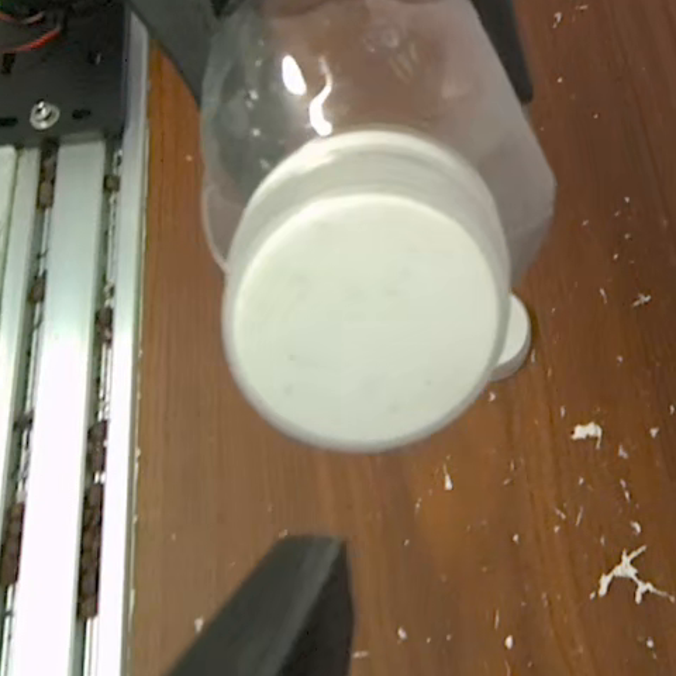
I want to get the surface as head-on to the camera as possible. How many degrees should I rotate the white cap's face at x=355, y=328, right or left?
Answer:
turn it 4° right
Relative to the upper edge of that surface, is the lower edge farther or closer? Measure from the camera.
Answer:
farther
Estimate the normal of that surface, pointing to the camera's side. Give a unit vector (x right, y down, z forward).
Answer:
[-0.08, 0.48, -0.87]
